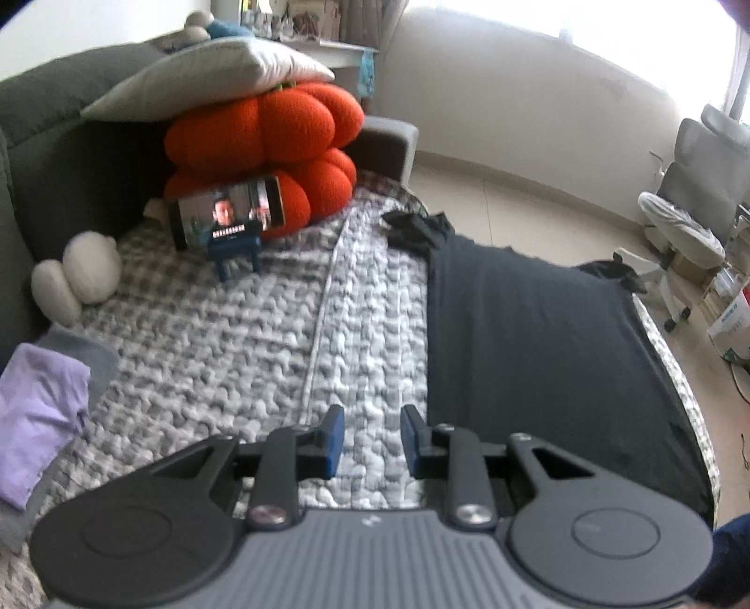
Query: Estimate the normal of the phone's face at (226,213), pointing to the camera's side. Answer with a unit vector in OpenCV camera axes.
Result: [0.44, 0.26, -0.86]
